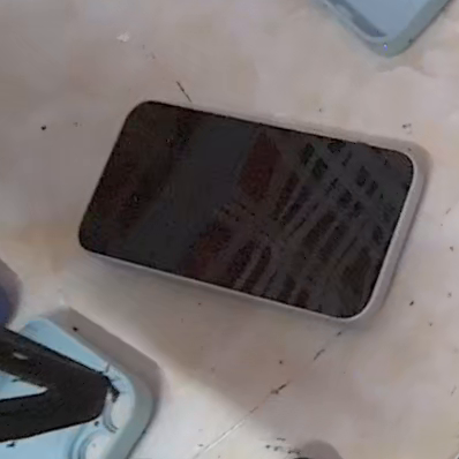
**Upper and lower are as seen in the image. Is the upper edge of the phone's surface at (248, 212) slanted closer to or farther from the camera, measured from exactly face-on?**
farther

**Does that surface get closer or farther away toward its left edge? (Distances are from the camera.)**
farther away

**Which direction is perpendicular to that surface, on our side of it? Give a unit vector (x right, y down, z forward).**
[-0.56, -0.40, -0.73]

